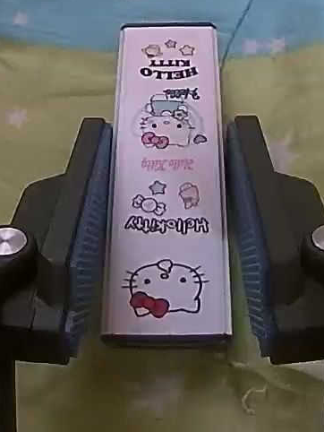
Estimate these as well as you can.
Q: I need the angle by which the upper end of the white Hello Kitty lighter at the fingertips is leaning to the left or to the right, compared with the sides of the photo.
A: To the left by 1 deg
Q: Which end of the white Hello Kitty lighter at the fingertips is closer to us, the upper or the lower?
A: The lower end
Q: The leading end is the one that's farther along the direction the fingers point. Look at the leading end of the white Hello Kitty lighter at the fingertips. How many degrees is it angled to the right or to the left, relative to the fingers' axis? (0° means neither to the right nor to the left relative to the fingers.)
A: To the left by 1 deg
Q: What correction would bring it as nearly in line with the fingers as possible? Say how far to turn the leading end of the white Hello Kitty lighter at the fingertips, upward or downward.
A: Turn it downward by 34 deg
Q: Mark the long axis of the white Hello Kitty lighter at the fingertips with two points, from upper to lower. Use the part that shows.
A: (164,23) and (167,343)
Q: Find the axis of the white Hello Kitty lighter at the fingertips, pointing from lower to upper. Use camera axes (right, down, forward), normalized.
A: (-0.01, -0.95, 0.32)
